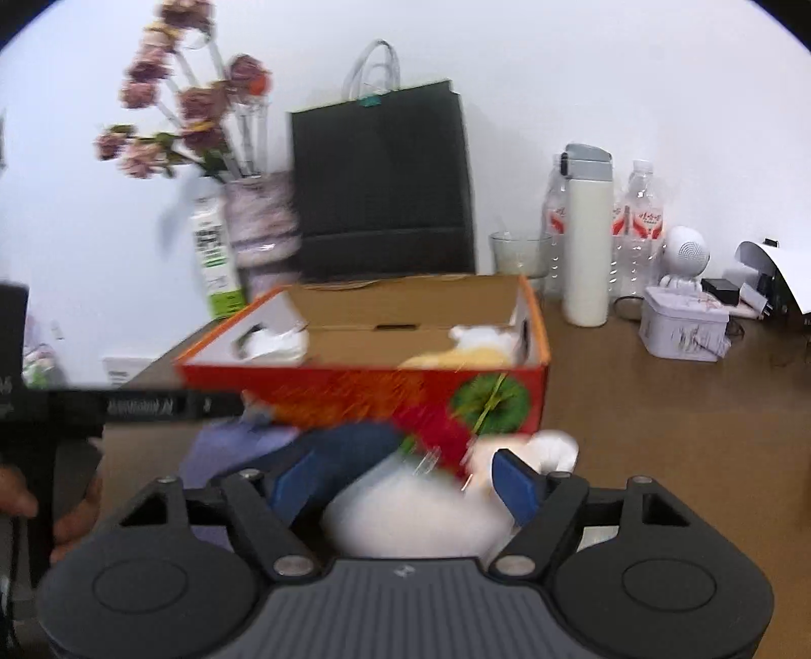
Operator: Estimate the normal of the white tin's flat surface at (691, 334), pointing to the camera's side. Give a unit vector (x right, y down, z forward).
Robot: (-0.34, 0.35, -0.87)
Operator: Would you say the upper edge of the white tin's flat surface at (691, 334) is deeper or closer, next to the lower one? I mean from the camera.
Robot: closer
